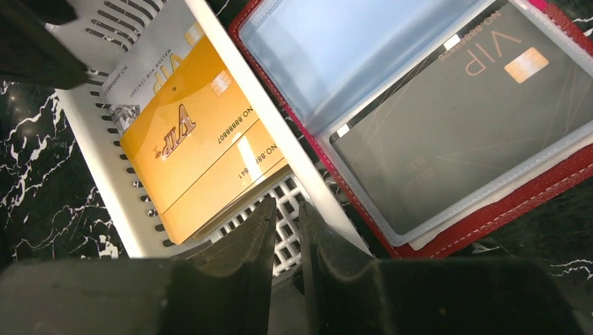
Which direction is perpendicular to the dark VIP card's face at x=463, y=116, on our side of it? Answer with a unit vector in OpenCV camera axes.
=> [-0.40, 0.02, -0.92]
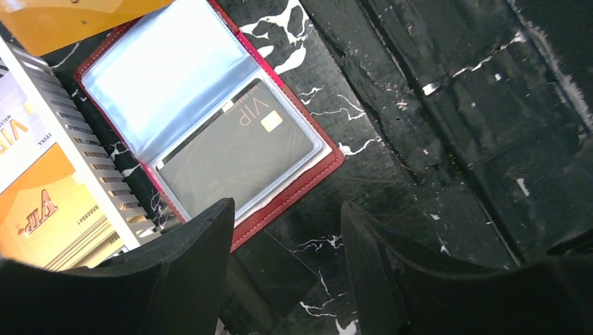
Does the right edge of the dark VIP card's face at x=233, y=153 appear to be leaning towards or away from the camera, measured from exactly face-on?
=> towards the camera
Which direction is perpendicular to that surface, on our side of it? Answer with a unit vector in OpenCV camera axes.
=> [-0.12, 0.01, -0.99]
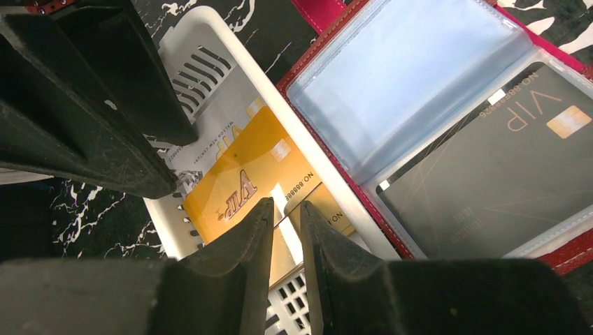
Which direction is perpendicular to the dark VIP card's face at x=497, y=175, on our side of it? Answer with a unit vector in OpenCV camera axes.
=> [-0.46, -0.07, -0.88]
